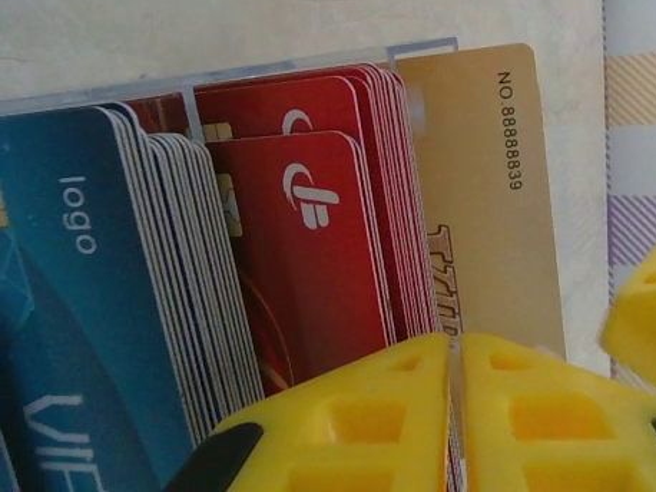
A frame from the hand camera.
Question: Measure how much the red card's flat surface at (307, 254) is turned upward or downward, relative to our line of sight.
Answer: 23 degrees down

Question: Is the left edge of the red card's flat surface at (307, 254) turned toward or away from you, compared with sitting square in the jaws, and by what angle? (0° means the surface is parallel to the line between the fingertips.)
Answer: 11 degrees away

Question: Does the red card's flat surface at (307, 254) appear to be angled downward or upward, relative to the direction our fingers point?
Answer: Up

